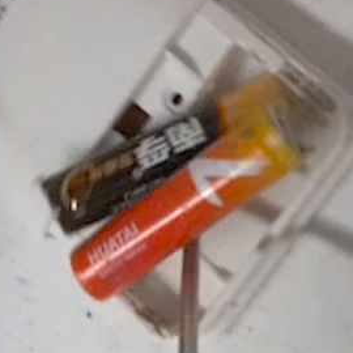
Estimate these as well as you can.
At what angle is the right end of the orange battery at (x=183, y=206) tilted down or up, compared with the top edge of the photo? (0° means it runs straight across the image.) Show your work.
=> Ends: right (x=285, y=128); left (x=81, y=284)
Result: Up by 37°.
